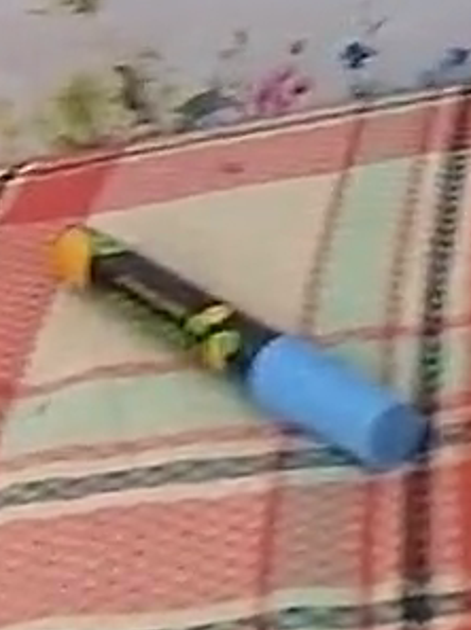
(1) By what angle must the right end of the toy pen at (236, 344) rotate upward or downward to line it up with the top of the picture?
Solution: Turn it 31 deg upward
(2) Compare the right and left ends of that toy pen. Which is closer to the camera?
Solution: The right end
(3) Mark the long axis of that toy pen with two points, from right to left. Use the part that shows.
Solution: (417, 453) and (57, 233)
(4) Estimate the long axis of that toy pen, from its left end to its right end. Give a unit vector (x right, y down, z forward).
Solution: [0.58, 0.33, -0.74]
